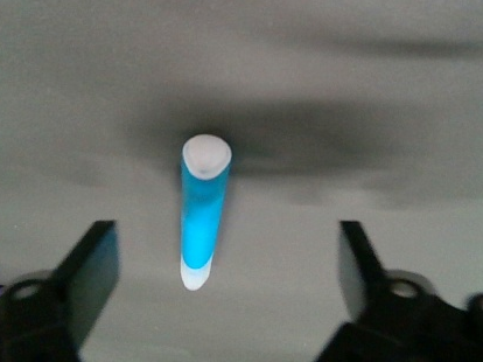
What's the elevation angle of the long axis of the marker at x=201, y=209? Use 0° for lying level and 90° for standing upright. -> 2 deg
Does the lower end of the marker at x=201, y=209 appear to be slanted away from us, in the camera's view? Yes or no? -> yes
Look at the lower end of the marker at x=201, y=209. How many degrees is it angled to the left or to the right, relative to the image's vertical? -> to the left by 5 deg
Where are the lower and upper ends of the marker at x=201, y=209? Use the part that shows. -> x=194, y=290 and x=208, y=134
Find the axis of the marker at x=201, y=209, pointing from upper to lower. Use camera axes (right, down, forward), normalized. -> x=-0.10, y=0.48, z=0.87
